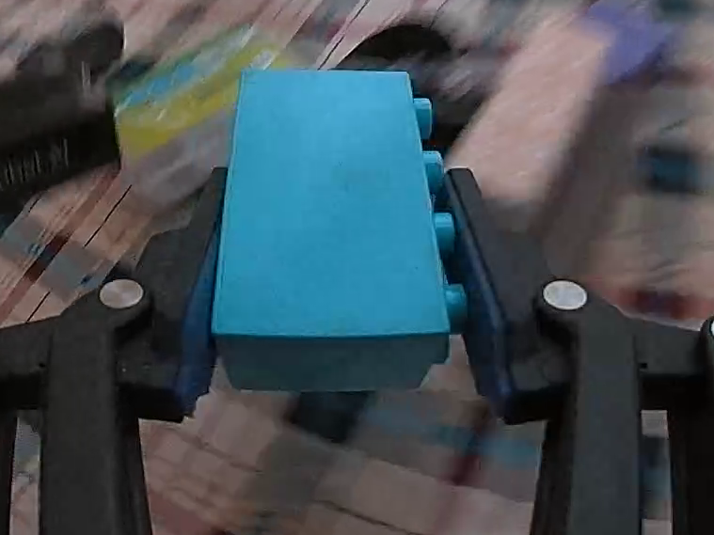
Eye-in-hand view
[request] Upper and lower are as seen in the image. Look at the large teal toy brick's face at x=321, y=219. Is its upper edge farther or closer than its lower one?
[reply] farther
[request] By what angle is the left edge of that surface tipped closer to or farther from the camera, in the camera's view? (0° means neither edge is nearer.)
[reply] 0°
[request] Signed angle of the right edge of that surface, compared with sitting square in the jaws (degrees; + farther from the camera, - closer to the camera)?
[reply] 1
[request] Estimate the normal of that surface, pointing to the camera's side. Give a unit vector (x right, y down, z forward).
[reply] [0.05, -0.46, -0.89]
